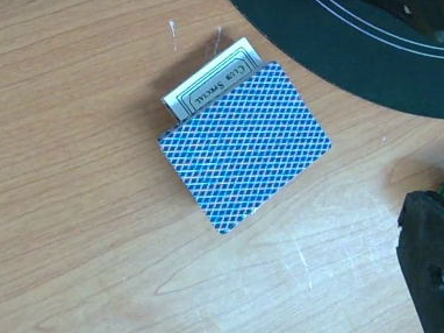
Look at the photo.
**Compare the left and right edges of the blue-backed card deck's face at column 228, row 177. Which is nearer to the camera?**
Left

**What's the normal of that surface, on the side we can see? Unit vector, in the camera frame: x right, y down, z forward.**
(0.25, 0.10, -0.96)

